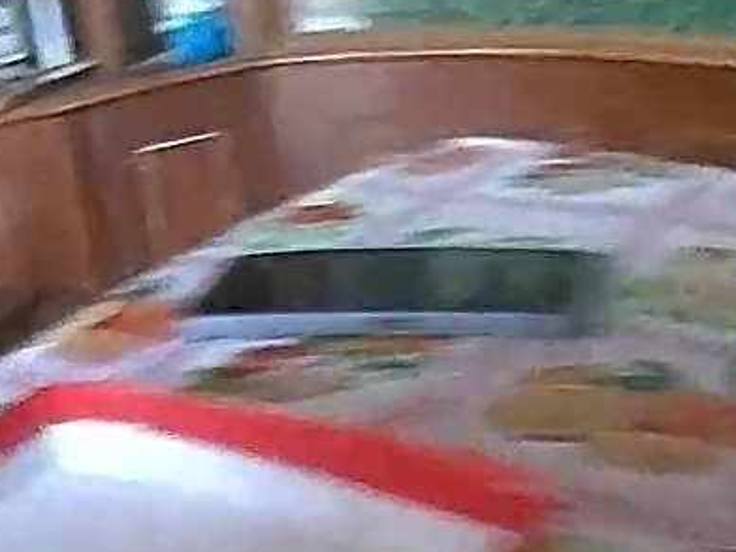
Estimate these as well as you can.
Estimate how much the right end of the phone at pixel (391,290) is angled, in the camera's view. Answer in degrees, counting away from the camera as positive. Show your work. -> Ends: right (607,295); left (175,299)
Axis, left to right (right, down, forward): [0.96, -0.01, -0.28]
Result: -16
